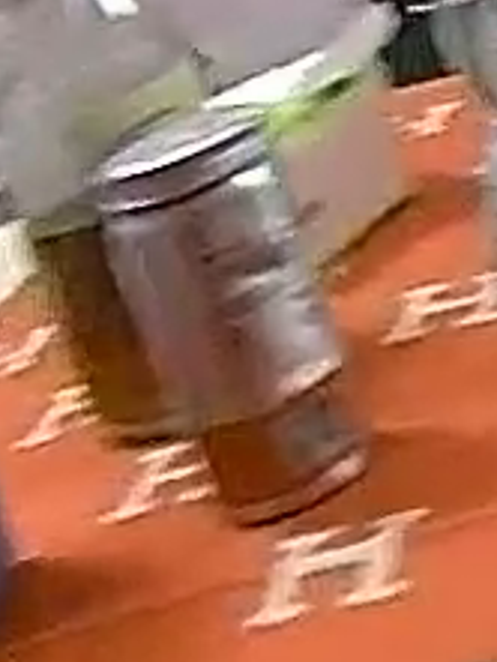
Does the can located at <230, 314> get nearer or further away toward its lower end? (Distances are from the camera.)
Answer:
further away
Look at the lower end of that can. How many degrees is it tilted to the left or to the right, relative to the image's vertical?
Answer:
right by 19°
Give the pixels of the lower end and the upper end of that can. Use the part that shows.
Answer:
<300, 509> and <167, 119>
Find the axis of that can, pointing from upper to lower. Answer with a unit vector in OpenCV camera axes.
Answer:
[0.36, 0.90, 0.25]
